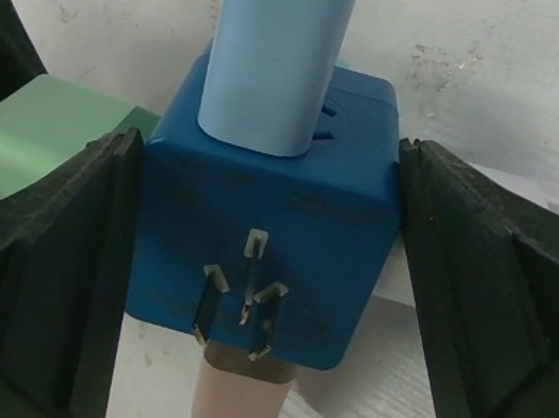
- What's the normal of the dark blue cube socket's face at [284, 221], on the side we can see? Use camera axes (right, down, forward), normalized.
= [-0.15, 0.59, -0.79]
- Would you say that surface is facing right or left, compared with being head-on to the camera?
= Left
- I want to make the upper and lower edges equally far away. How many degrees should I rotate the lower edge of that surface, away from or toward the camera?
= Turn it toward the camera by 38°
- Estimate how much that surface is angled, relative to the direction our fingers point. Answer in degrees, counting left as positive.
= 9
